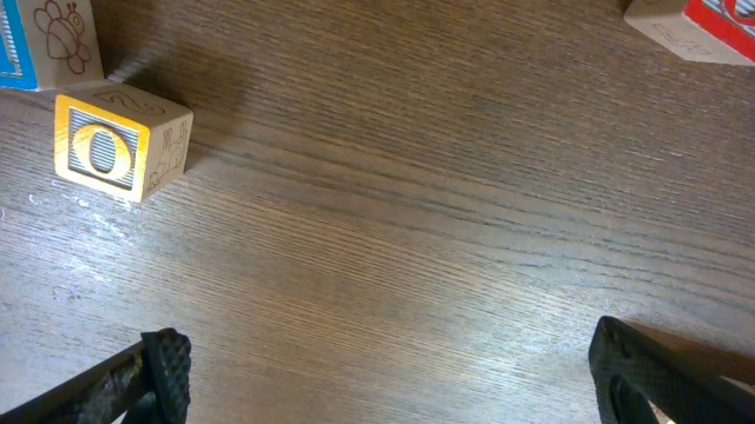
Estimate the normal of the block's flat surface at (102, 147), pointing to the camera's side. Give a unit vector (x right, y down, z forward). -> [-0.05, 0.43, -0.90]
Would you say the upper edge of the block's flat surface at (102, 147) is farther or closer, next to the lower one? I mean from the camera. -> closer
